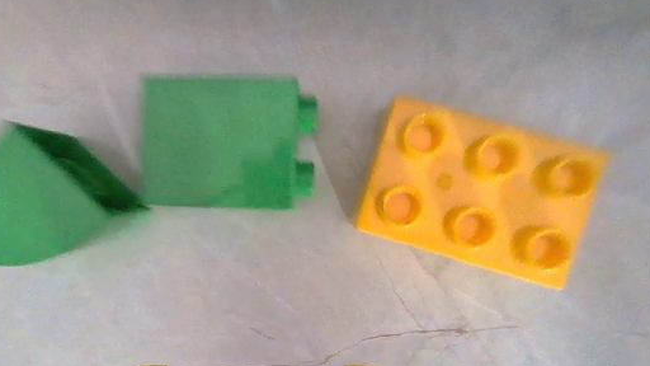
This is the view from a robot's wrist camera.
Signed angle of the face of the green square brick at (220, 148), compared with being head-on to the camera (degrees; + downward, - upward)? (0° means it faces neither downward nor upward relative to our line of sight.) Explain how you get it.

Normal (right, down, forward): [0.06, 0.00, -1.00]
Result: -4

